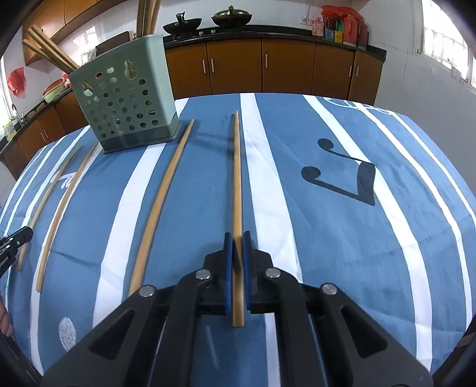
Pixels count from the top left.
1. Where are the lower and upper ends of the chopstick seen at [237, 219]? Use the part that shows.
[238, 327] and [236, 111]
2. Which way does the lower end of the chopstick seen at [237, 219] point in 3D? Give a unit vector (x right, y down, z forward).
[0.01, 0.76, -0.66]
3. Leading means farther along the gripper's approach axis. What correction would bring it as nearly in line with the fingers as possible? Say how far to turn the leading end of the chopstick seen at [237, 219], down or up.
Turn it down by 34 degrees.
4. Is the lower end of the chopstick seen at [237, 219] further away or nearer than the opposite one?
Nearer.
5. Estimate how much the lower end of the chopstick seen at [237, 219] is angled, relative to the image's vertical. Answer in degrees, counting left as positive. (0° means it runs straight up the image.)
-1
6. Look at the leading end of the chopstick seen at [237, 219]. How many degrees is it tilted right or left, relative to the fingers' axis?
0 degrees.
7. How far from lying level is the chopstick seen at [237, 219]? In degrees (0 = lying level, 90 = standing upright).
1 degree.
